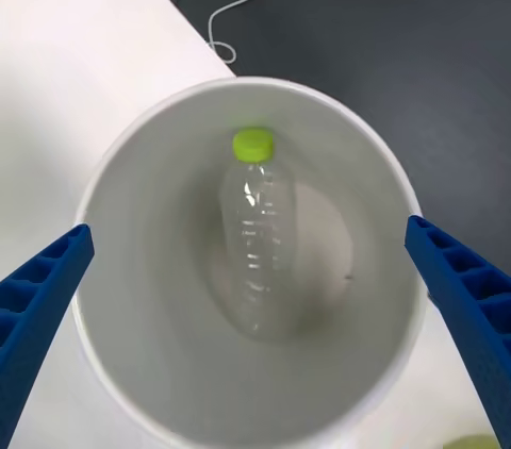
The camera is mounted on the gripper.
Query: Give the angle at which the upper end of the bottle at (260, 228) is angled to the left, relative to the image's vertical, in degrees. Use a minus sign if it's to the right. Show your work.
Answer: Ends: upper (254, 128); lower (266, 339)
Result: 3
